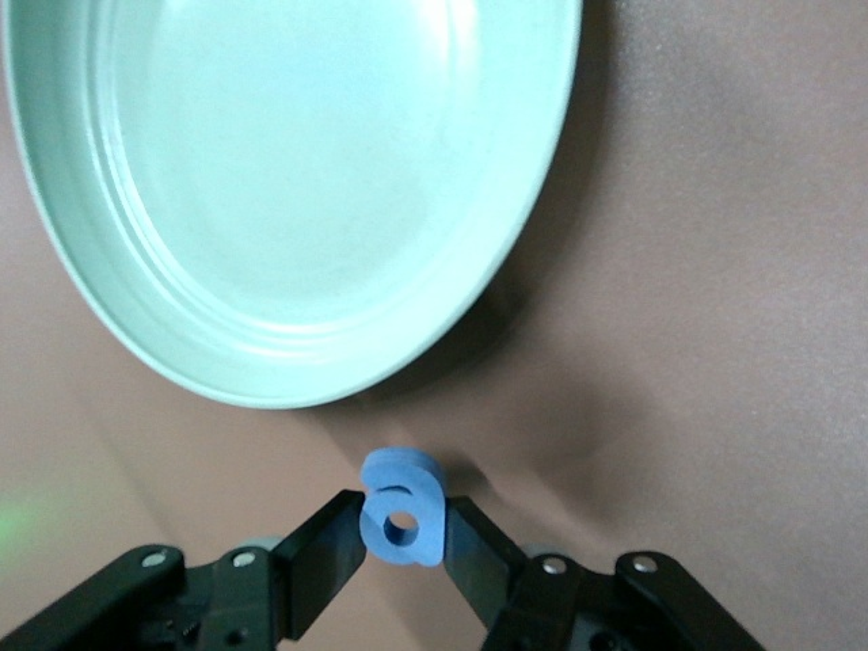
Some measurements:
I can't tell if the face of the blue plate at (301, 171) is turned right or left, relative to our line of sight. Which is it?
left
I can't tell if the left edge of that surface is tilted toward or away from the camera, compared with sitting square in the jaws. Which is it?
away
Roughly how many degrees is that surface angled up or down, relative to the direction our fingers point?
5° down
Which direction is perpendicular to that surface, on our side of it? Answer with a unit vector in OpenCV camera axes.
[-0.42, 0.15, -0.90]
